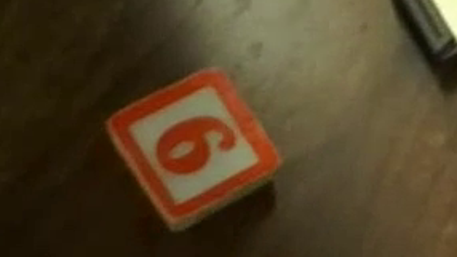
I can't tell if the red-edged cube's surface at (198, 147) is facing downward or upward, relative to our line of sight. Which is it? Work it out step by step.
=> Normal (right, down, forward): x=0.04, y=-0.19, z=-0.98
Result: upward
